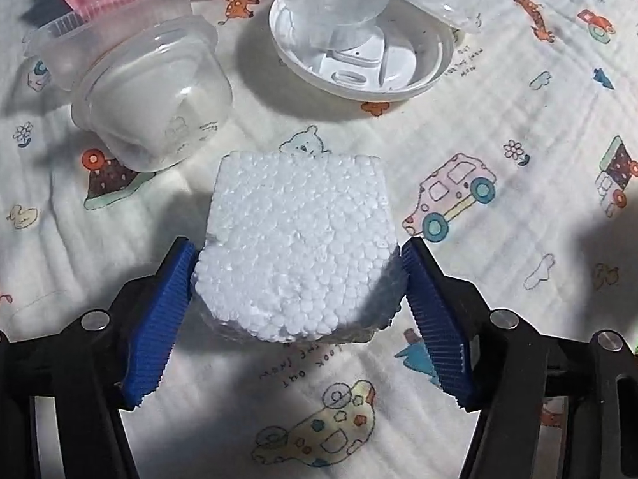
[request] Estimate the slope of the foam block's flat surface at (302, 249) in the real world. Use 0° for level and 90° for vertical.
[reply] 7 degrees
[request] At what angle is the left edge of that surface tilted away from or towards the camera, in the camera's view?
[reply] towards by 3 degrees
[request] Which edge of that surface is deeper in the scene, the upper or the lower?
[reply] upper
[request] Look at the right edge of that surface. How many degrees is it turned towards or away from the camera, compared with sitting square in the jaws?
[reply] away by 1 degree
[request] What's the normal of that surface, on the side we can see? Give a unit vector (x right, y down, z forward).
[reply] (0.08, -0.41, -0.91)
